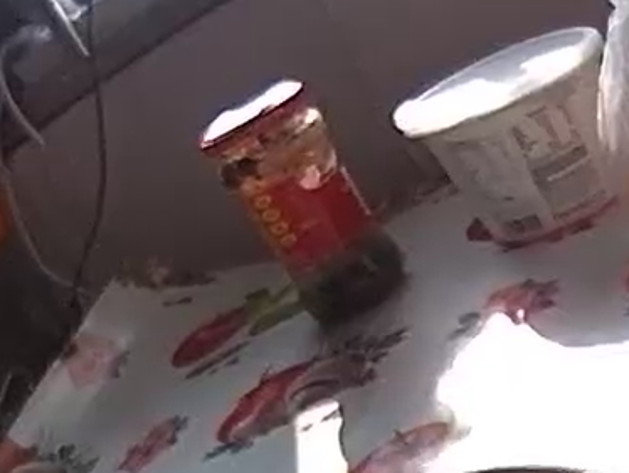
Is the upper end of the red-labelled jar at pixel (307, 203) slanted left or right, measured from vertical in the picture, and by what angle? 29° left
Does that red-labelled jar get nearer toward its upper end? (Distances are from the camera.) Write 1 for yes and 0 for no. 1
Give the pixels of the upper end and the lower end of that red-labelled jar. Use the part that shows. (248, 96) and (367, 311)
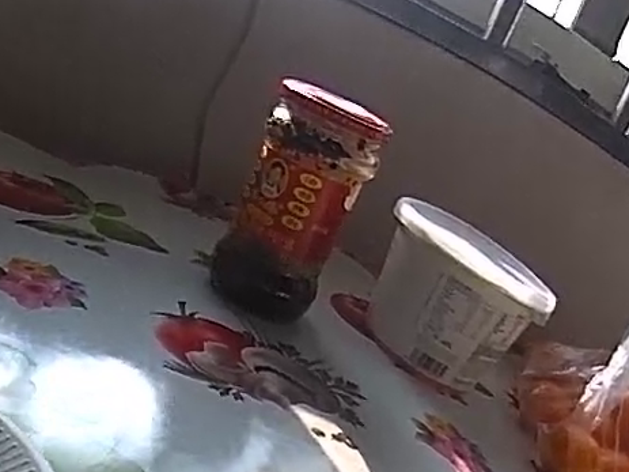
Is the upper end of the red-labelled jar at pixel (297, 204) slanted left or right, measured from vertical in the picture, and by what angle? 22° right
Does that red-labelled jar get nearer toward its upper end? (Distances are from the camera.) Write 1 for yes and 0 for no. 1
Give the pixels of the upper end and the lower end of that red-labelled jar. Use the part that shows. (340, 96) and (251, 313)
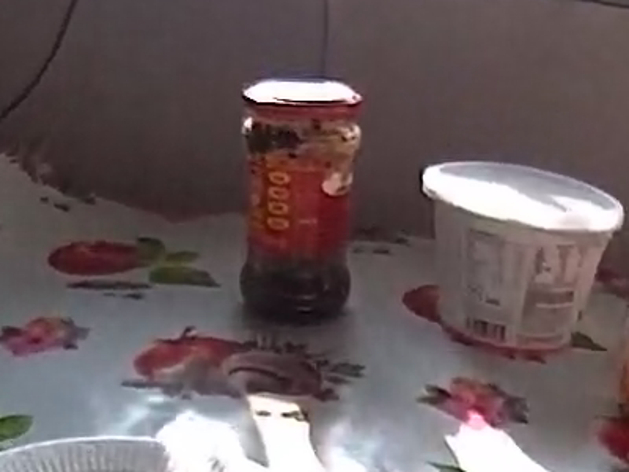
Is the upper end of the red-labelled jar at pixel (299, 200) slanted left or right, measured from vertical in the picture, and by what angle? 4° right
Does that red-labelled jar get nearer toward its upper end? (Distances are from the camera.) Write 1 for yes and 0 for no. 1
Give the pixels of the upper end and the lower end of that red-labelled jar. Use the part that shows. (307, 79) and (290, 322)
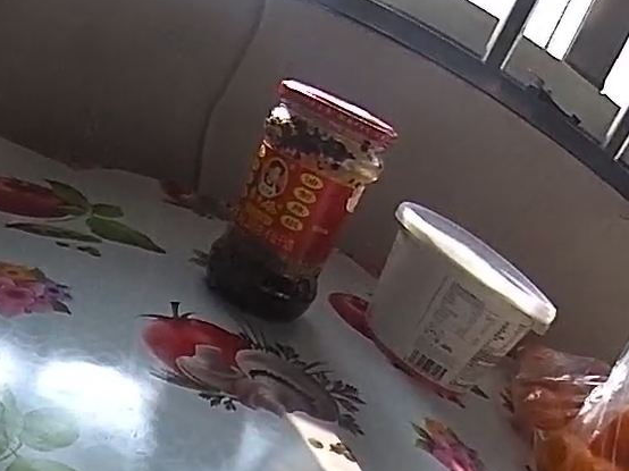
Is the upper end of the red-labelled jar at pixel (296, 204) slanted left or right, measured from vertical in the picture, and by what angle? 26° right
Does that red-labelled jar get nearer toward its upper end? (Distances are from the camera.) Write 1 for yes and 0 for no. 1
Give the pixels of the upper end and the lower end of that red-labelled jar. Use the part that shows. (347, 100) and (243, 311)
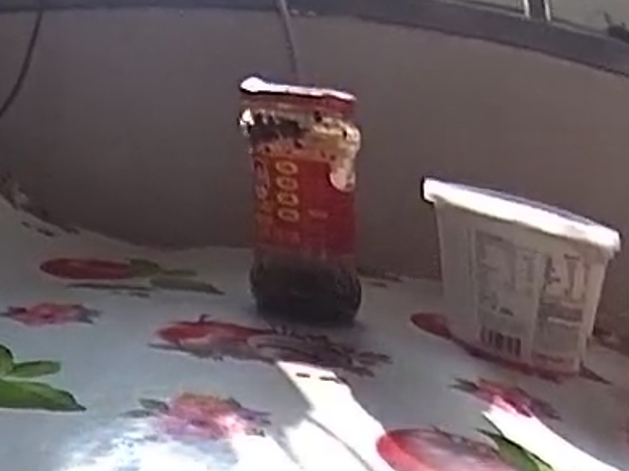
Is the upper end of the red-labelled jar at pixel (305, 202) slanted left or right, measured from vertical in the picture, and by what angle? 2° left
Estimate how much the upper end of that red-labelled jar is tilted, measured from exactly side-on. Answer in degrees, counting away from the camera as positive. -8
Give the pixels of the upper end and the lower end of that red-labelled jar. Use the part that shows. (297, 83) and (307, 323)
